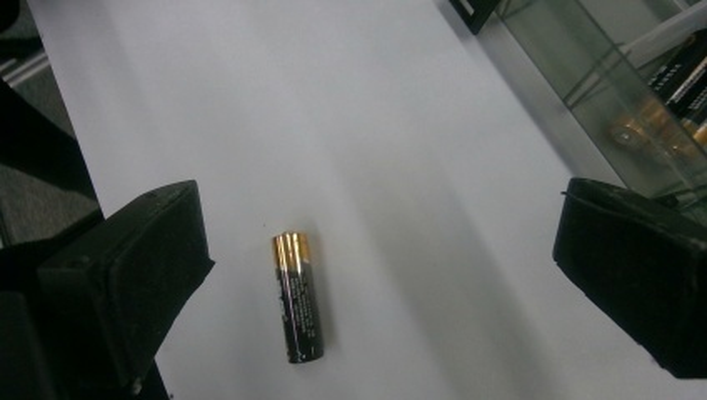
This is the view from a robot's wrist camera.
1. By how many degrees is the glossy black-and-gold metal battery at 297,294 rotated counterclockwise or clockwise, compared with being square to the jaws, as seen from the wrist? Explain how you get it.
Ends: upper 287,232; lower 308,361
Axis, lower to upper (right, down, forward): x=-0.18, y=-0.97, z=0.14
Fingers: x=-0.01, y=-0.31, z=0.95
Result: 12 deg counterclockwise
